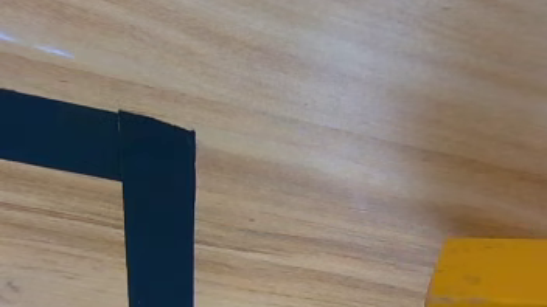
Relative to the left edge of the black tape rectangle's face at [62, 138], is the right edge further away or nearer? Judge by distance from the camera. Nearer
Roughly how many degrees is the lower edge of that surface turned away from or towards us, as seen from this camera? Away by 20 degrees
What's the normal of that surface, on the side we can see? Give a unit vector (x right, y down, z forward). (-0.25, 0.30, -0.92)
